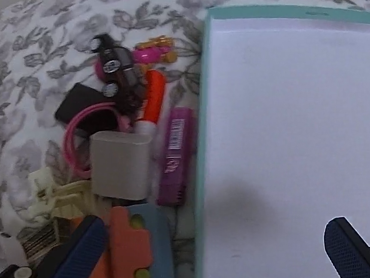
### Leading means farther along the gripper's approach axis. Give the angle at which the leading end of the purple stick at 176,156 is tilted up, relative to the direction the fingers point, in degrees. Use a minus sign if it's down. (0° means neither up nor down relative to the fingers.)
48

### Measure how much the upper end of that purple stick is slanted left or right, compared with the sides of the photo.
Right by 6 deg.

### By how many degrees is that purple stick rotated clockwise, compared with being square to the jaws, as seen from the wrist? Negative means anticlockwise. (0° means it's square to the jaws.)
3

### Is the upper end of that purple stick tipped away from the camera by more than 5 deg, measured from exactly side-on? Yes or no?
Yes.

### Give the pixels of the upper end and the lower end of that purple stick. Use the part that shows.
182,106 and 171,206

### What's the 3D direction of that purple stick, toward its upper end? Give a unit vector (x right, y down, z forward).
(0.09, -0.89, 0.45)

